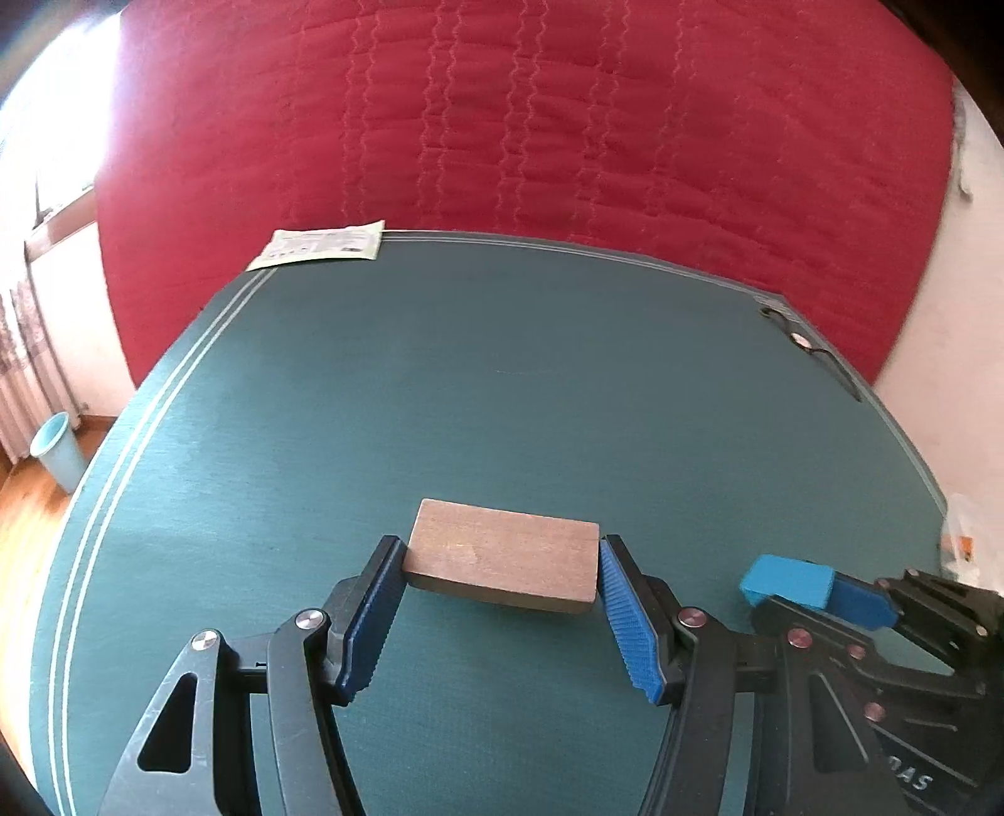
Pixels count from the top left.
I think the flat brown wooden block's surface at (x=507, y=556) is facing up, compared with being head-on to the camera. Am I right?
yes
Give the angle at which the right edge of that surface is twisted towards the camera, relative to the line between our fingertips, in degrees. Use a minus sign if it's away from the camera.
4
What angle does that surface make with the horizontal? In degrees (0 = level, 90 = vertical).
11 degrees
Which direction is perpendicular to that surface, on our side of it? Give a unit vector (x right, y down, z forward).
x=-0.06, y=-0.69, z=-0.73
